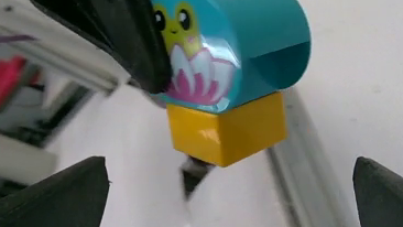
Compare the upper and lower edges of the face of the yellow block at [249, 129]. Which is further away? lower
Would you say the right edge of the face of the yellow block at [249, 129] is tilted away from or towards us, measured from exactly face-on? away
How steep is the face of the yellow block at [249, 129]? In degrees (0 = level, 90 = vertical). 88 degrees
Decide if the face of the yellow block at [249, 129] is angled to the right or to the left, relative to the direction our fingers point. right
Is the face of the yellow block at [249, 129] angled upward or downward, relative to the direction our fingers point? up
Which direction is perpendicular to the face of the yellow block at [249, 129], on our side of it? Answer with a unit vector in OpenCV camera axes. (0.43, 0.32, -0.84)
